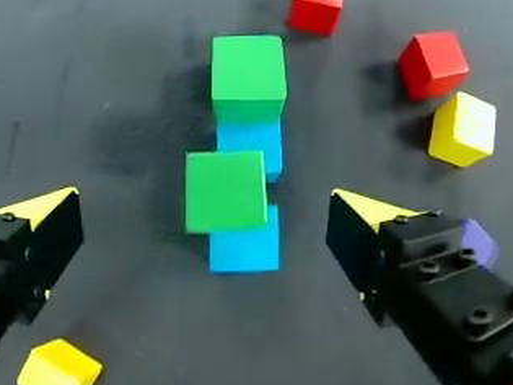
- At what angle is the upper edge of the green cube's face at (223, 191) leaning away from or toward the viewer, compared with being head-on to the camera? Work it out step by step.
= Normal (right, down, forward): x=0.04, y=-0.12, z=-0.99
Result: Away from the viewer by 7 deg.
